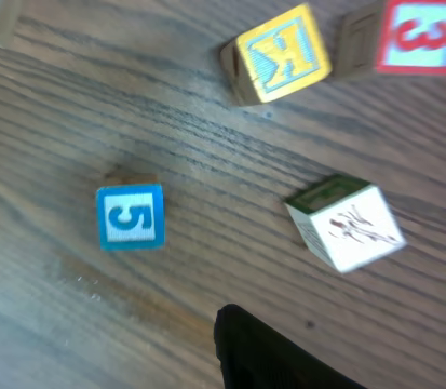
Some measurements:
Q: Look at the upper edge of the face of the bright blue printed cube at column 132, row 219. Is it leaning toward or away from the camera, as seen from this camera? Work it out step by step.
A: Normal (right, down, forward): x=0.21, y=0.23, z=-0.95
Result: Toward the camera.
